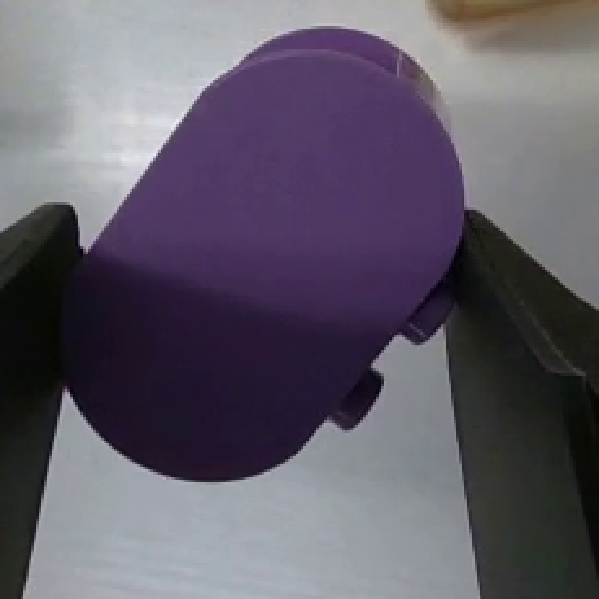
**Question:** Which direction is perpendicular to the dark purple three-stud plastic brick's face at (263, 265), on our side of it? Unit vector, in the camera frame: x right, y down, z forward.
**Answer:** [-0.09, 0.24, -0.97]

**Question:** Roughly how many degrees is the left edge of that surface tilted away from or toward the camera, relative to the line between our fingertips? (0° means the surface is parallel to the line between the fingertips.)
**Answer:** 5 deg away

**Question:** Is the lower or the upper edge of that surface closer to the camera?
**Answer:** upper

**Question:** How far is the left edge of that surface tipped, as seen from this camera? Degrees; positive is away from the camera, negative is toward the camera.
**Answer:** 7

